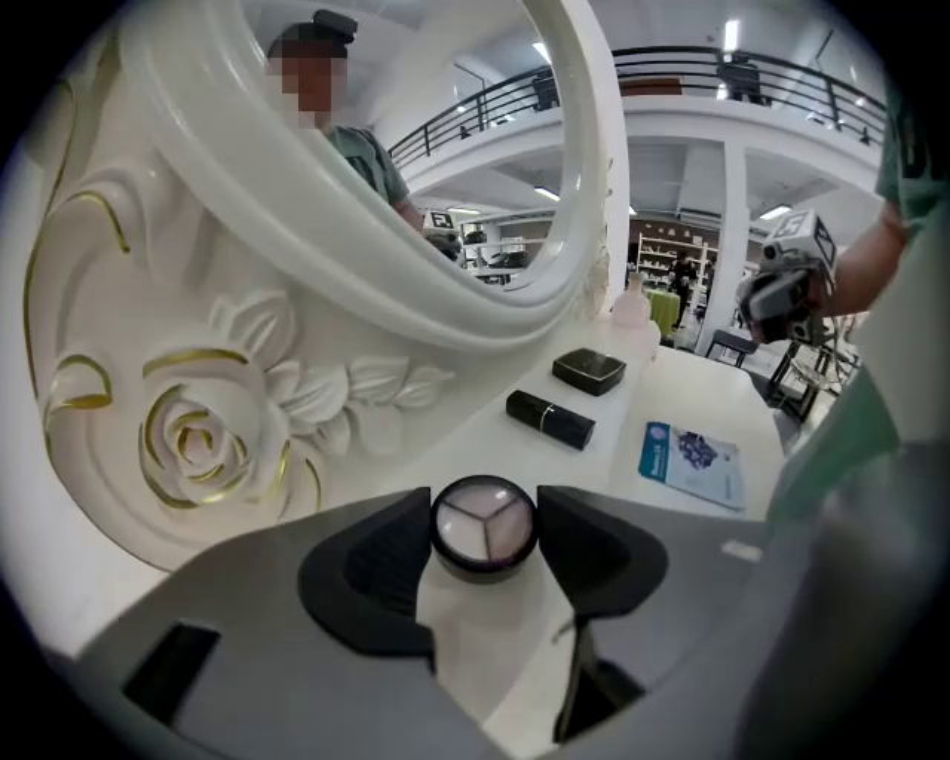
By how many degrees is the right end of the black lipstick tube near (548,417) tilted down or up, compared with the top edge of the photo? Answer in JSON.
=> {"direction": "down", "degrees": 26}
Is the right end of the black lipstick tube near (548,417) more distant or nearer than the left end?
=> Nearer
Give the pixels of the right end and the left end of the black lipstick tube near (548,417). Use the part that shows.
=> (590,437) and (507,398)
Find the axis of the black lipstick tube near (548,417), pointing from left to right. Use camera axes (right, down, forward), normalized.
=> [0.73, 0.35, -0.58]
